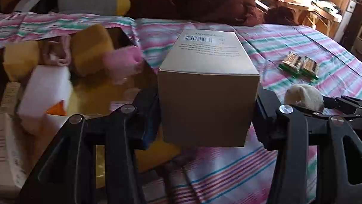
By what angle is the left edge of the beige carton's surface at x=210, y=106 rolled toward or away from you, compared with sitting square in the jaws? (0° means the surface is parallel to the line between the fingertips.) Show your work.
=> Normal (right, down, forward): [-0.14, 0.60, -0.79]
Line between the fingertips: [0.99, 0.03, -0.12]
Result: away by 2 degrees
